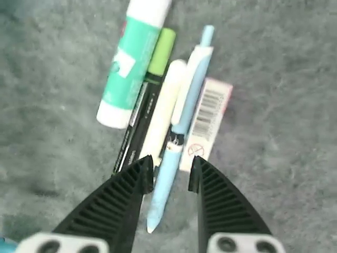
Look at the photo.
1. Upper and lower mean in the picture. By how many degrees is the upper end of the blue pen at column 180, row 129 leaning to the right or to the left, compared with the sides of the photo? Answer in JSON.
{"direction": "right", "degrees": 17}
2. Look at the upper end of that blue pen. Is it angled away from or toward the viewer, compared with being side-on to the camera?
Toward.
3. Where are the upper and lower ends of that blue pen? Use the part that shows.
column 211, row 25 and column 149, row 233
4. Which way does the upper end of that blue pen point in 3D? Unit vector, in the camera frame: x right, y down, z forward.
(0.27, -0.93, -0.25)
